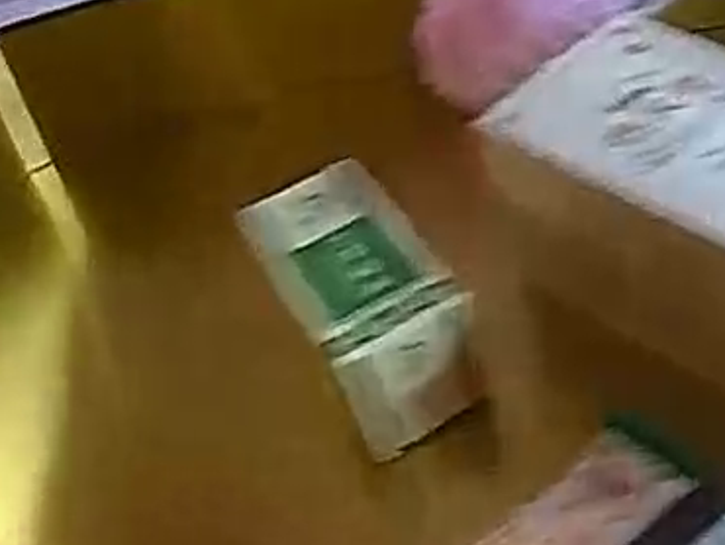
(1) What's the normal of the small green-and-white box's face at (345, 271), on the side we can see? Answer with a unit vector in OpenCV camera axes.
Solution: x=-0.28, y=-0.74, z=-0.61
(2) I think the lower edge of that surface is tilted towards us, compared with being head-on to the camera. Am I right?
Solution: Yes.
